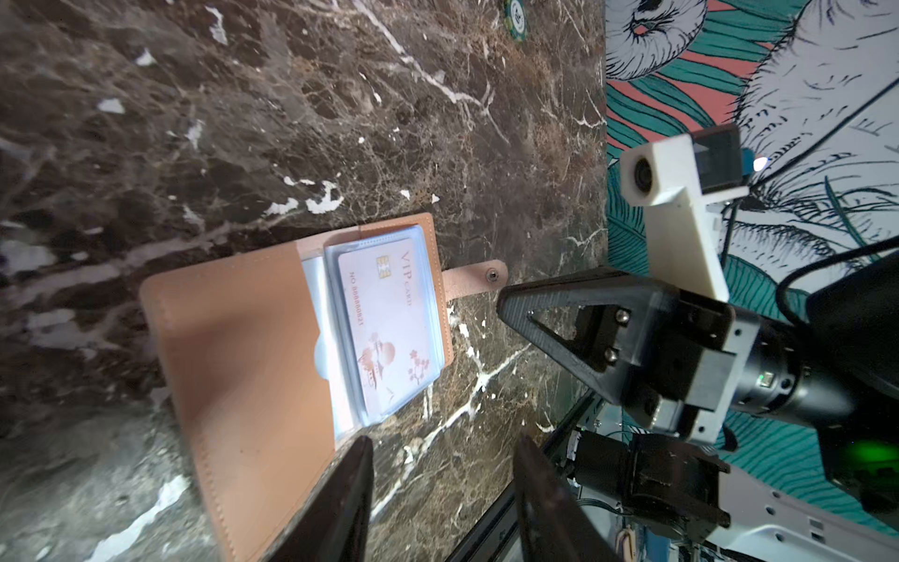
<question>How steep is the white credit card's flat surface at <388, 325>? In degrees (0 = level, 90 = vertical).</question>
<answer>1°</answer>
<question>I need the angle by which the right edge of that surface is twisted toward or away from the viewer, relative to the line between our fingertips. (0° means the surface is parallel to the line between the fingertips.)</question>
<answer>47° away from the viewer</answer>
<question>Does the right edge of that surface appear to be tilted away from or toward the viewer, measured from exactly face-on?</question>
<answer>away from the viewer</answer>
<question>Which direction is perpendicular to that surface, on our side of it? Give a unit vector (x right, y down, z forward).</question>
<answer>(0.76, 0.02, -0.65)</answer>
